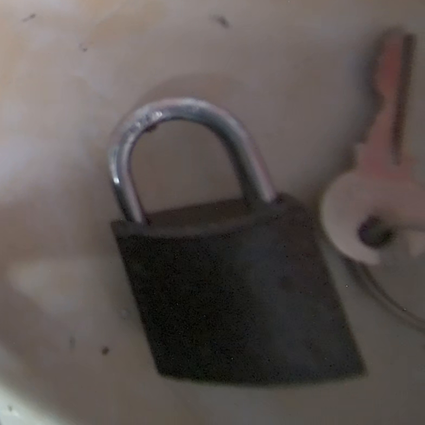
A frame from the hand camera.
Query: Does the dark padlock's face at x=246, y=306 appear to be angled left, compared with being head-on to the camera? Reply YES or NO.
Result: NO
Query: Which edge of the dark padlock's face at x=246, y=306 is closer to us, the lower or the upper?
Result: upper
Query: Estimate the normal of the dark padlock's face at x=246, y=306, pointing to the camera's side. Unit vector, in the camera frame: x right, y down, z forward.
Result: x=0.29, y=0.20, z=-0.94
